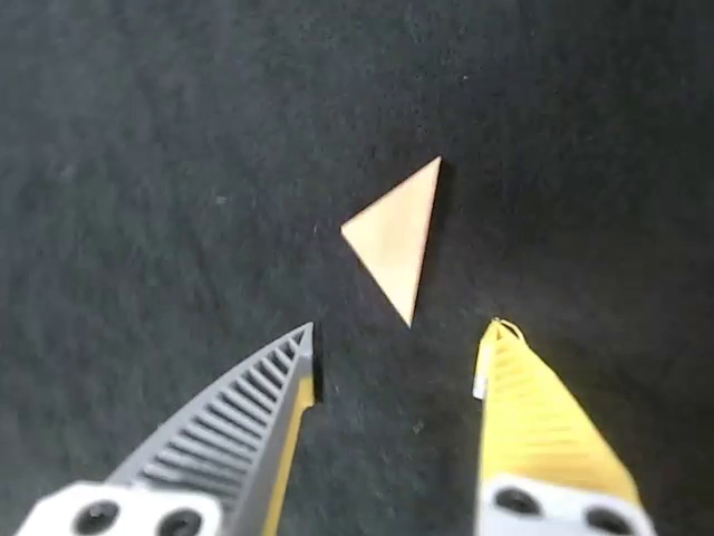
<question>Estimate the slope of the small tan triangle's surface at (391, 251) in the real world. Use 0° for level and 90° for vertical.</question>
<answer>6 degrees.</answer>
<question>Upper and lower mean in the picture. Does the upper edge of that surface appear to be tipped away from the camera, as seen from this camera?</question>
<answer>Nope.</answer>
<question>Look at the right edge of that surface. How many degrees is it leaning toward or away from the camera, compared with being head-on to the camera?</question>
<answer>Toward the camera by 7 degrees.</answer>
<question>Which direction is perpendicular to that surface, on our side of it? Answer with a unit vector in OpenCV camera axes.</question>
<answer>(-0.19, 0.25, -0.95)</answer>
